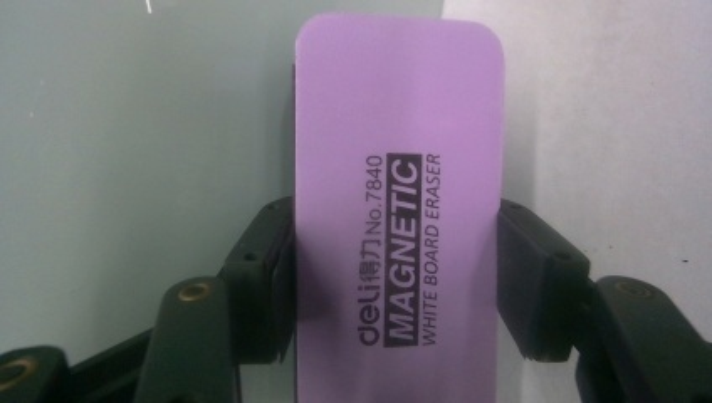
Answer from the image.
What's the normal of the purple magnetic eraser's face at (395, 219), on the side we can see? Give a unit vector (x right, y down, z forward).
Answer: [0.11, 0.00, -0.99]
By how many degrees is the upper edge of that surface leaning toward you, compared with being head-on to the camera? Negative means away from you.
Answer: 3
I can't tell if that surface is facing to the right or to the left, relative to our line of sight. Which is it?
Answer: to the right
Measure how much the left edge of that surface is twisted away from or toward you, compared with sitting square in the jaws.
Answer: 6° toward me
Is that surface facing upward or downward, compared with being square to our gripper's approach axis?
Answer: upward
